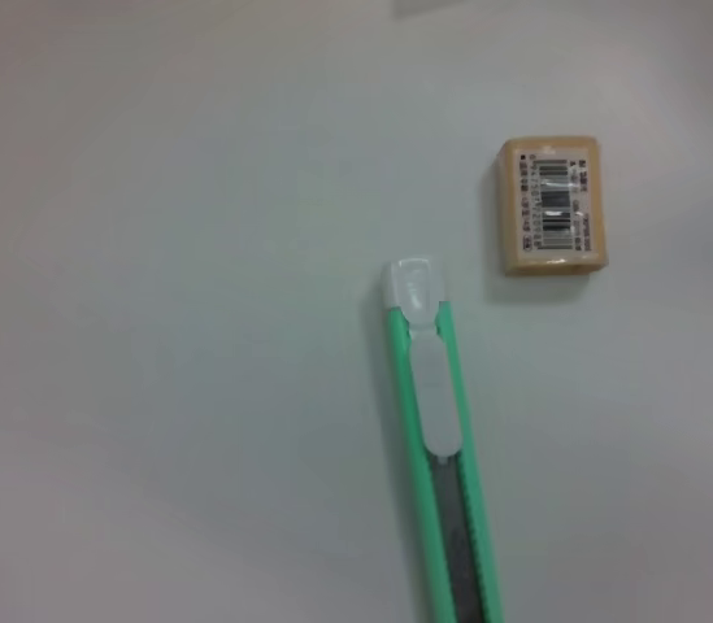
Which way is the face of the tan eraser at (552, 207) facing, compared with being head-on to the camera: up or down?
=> Up.
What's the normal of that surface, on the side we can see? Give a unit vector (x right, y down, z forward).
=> x=0.06, y=-0.17, z=-0.98
